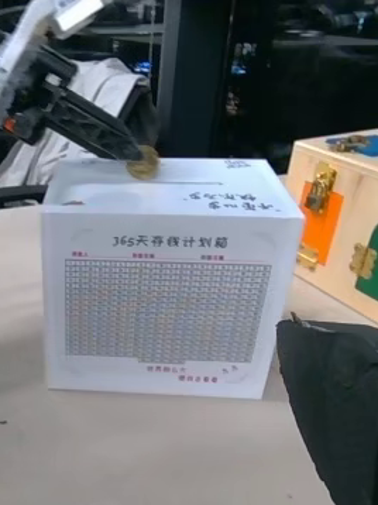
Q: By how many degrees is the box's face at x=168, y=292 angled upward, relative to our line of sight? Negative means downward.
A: -23
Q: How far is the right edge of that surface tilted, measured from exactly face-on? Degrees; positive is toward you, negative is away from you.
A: 3
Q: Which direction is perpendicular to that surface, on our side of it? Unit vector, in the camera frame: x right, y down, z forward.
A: x=-0.02, y=0.32, z=-0.95
